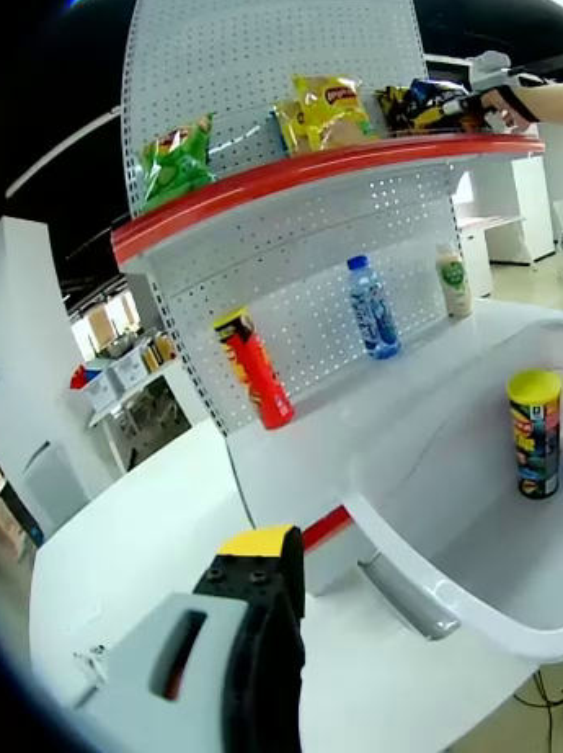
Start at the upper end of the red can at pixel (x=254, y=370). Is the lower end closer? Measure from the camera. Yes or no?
no
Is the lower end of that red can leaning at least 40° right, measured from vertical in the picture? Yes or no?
no
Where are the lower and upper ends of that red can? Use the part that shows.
(x=285, y=424) and (x=228, y=314)
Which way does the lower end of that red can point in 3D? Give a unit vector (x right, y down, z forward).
[0.46, 0.82, 0.34]
